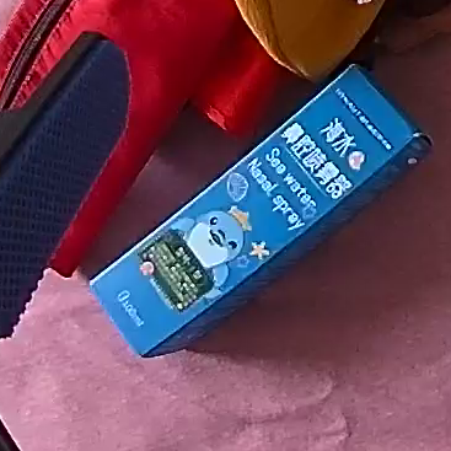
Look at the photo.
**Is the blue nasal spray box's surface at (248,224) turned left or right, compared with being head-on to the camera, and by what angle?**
left by 21 degrees

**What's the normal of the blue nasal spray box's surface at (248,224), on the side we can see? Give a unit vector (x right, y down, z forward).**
x=-0.39, y=-0.04, z=-0.92

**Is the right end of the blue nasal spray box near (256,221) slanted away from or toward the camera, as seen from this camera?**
toward the camera

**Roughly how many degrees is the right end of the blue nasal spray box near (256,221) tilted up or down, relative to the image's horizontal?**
up by 40 degrees

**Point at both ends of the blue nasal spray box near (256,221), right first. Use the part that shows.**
(394,100) and (116,333)

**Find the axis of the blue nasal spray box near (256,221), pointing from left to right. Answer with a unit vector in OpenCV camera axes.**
x=0.72, y=-0.63, z=-0.27

